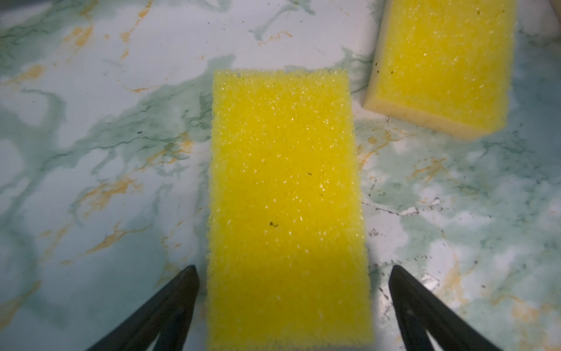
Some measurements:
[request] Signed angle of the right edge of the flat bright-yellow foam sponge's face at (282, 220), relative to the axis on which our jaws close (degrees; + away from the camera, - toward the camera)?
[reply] 2
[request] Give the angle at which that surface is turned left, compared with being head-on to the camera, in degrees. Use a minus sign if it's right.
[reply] 0
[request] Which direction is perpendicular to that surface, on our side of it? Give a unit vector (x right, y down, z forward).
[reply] x=-0.01, y=-0.11, z=-0.99
